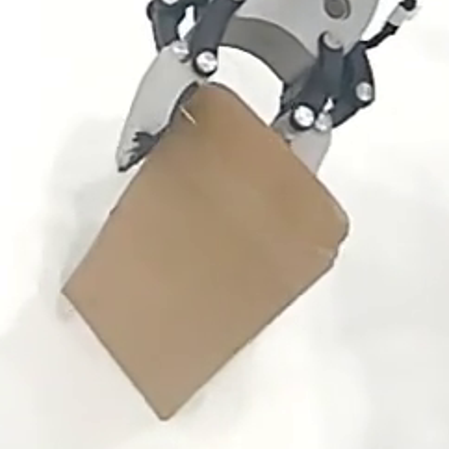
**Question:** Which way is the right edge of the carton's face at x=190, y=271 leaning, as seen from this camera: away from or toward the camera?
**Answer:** toward

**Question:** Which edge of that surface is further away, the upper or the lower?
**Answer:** lower

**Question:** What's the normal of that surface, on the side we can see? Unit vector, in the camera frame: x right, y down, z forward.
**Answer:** x=-0.56, y=0.46, z=-0.69

